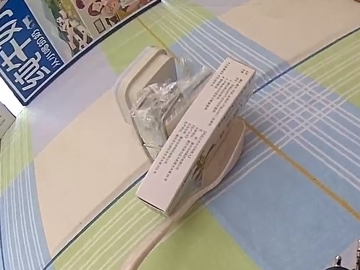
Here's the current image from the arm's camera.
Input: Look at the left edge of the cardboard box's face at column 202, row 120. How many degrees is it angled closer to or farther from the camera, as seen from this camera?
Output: Farther from the camera by 4°.
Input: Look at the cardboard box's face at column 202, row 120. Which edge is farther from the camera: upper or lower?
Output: The upper edge.
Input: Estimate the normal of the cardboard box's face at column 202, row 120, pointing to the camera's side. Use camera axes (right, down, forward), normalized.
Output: (-0.12, -0.41, -0.90)
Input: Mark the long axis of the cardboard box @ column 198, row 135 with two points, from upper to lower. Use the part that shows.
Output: column 246, row 64 and column 157, row 210
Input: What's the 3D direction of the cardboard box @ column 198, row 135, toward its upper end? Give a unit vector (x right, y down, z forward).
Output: (0.50, -0.82, 0.29)
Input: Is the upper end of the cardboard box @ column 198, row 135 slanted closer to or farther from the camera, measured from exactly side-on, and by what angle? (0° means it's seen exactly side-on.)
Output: Farther from the camera by 19°.
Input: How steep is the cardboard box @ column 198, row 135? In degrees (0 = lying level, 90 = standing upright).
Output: 8°.
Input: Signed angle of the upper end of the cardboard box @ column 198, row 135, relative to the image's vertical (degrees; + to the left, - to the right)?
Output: -32
